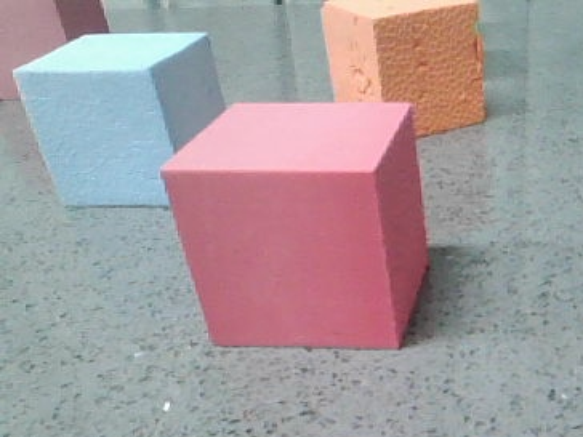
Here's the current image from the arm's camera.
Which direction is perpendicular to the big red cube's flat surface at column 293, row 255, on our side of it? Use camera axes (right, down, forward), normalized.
x=-0.30, y=0.42, z=-0.86
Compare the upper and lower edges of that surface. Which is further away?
lower
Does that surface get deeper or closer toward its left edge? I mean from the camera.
deeper
